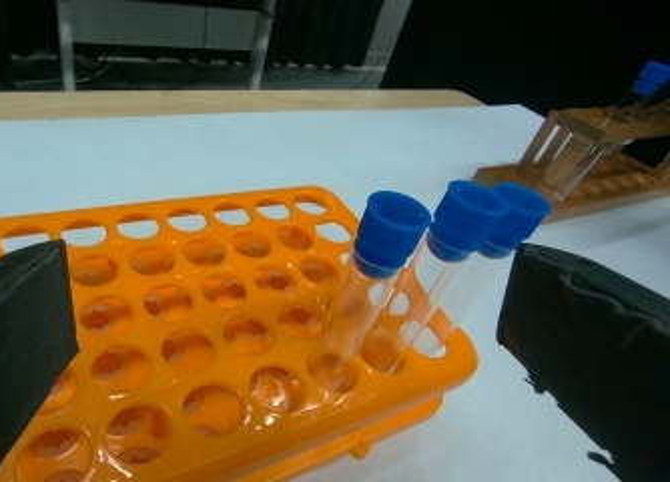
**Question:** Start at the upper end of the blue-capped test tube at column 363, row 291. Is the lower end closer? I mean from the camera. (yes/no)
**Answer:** no

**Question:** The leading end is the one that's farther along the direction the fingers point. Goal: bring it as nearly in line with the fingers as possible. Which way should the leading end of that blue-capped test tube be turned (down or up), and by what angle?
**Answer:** turn it 64° up

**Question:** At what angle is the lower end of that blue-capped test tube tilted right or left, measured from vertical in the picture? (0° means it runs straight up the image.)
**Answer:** 24° left

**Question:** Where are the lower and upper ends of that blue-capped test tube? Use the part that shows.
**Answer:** column 321, row 387 and column 405, row 195

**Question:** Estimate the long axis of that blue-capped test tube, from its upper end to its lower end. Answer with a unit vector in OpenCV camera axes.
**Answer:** [-0.23, 0.72, 0.65]

